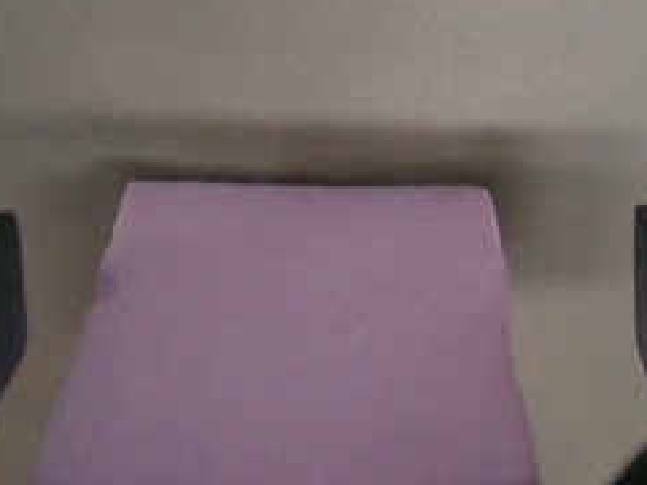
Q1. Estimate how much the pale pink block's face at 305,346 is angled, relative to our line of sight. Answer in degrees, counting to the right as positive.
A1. 0

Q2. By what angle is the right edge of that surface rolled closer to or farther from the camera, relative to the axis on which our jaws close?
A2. farther by 3°

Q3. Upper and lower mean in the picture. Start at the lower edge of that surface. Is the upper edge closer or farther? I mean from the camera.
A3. farther

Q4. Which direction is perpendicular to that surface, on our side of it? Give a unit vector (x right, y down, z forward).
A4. [0.01, -0.79, -0.62]

